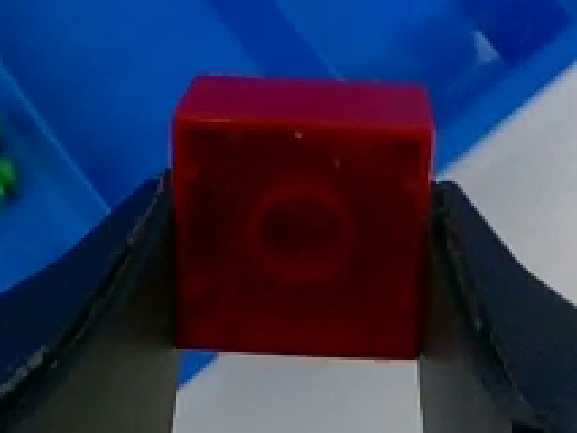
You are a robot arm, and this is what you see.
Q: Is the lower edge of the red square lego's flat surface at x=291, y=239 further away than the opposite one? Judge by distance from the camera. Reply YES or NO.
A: YES
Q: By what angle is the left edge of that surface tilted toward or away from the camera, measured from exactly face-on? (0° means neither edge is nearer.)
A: 4° away
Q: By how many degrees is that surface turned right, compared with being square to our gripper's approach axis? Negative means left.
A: 0
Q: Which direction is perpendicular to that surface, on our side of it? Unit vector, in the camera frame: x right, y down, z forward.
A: (-0.07, 0.39, -0.92)
